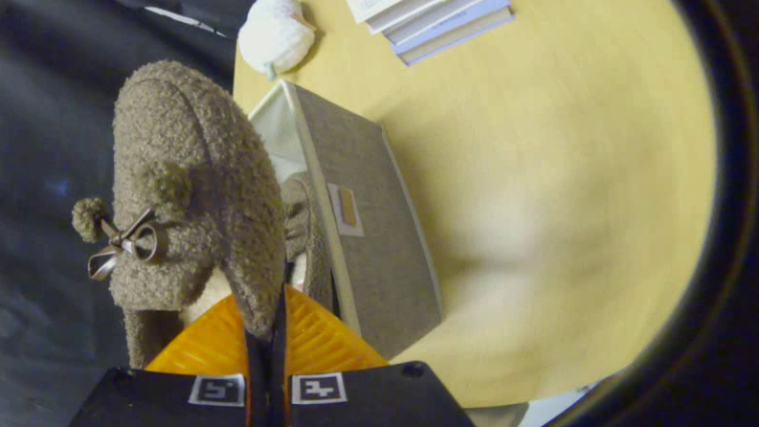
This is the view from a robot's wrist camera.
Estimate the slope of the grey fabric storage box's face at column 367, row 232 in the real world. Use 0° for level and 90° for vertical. 86 degrees
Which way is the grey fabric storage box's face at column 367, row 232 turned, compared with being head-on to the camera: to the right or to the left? Right
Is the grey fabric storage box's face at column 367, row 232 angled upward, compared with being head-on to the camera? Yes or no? Yes
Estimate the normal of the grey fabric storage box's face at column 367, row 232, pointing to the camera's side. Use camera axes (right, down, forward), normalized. [0.85, -0.35, -0.40]
